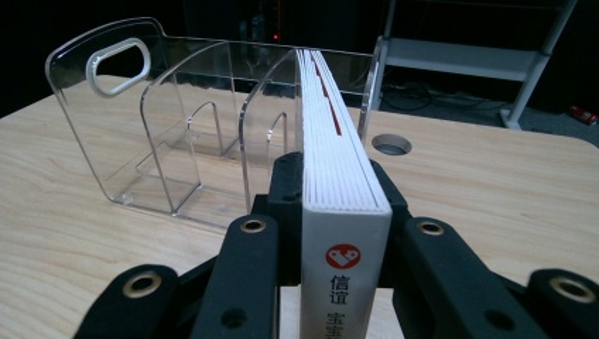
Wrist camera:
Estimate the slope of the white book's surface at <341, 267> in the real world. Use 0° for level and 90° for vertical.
77 deg
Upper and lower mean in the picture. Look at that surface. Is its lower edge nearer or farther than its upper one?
Farther
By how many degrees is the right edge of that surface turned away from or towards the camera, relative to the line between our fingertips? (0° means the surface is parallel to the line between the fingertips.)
0 deg
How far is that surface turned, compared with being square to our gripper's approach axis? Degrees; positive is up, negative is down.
-8
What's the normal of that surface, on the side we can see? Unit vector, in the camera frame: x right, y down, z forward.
x=0.00, y=0.44, z=-0.90
